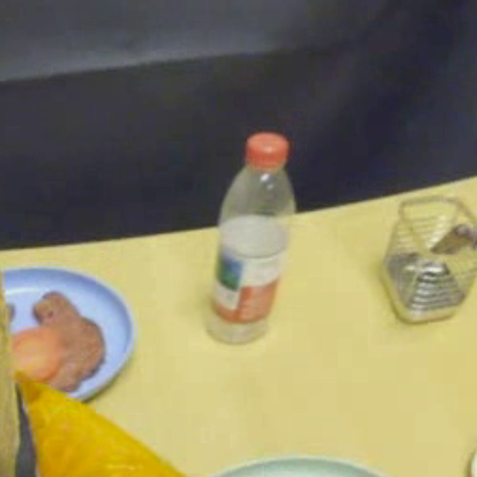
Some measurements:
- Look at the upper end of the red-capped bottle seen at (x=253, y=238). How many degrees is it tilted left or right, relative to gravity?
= right by 3°
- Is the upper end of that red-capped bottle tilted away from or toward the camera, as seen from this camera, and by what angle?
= toward the camera by 30°
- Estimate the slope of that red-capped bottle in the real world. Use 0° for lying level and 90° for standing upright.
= 81°
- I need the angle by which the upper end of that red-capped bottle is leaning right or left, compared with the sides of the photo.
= right by 9°
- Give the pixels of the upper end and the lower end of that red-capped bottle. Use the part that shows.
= (x=266, y=132) and (x=233, y=342)
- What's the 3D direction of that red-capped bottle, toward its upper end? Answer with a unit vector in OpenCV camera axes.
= (0.09, -0.87, -0.48)
